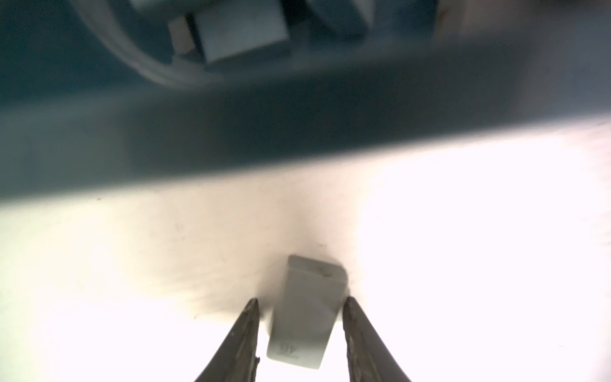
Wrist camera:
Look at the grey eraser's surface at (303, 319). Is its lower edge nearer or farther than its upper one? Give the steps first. Normal (right, down, forward): (-0.06, 0.25, -0.97)
Result: Farther
